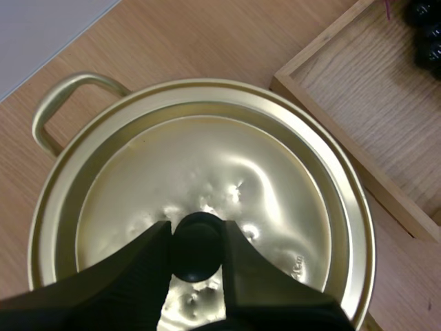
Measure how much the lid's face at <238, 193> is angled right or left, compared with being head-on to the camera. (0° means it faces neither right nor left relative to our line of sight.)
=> 2 deg left
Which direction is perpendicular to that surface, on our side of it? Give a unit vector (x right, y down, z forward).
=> x=-0.10, y=-0.08, z=-0.99
